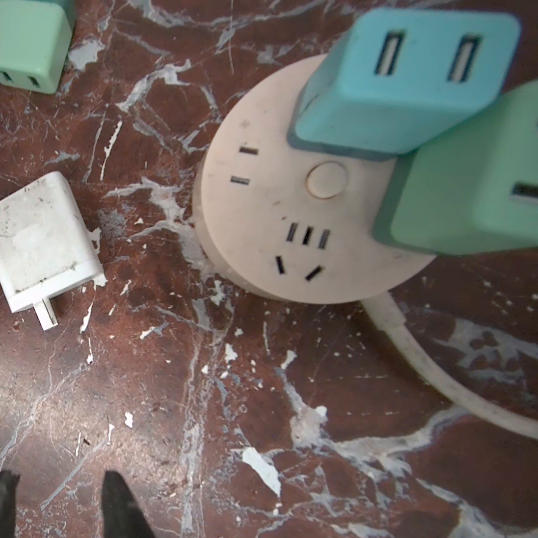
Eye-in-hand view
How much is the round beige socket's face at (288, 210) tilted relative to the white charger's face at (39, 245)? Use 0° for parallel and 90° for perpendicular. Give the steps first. Normal (right, down, forward): [0.29, -0.02, -0.96]
Other normal: [0.30, -0.02, -0.95]
Result: 0°
